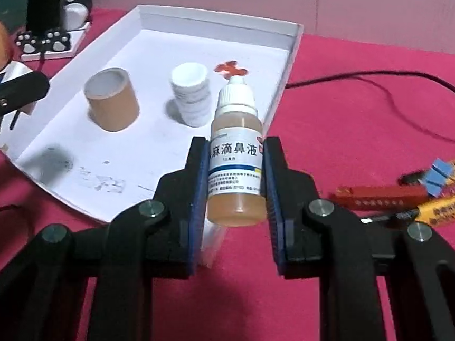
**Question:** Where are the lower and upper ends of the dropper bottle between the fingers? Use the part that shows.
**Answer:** [235, 226] and [235, 76]

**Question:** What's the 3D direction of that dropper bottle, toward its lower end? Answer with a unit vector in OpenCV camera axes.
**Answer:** [-0.02, 0.84, -0.54]

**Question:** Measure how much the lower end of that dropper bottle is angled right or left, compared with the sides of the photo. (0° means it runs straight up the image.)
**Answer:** 0°.

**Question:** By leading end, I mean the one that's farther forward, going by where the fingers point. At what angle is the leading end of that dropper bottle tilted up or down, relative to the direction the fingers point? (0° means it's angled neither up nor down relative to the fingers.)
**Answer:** 23° up.

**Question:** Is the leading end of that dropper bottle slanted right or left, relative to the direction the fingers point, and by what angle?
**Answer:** 0°.

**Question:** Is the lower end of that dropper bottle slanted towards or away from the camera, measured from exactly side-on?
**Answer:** Towards.

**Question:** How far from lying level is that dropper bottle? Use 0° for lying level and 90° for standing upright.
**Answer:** 0°.

